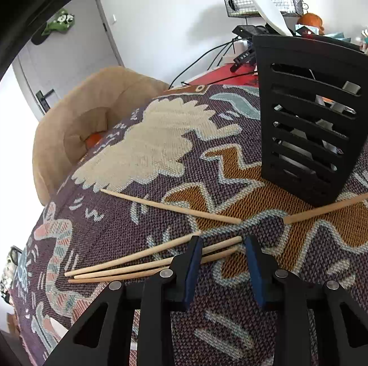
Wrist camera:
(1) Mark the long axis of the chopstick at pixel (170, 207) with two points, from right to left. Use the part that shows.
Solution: (241, 222) and (100, 190)
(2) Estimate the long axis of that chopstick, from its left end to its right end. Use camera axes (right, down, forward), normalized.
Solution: [0.85, 0.12, -0.51]
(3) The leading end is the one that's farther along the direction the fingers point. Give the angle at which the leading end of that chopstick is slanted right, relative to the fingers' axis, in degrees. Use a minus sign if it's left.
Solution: -70
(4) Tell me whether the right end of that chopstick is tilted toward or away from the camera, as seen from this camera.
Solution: toward the camera
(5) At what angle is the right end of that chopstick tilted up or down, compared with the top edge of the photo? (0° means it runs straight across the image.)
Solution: 13 deg down
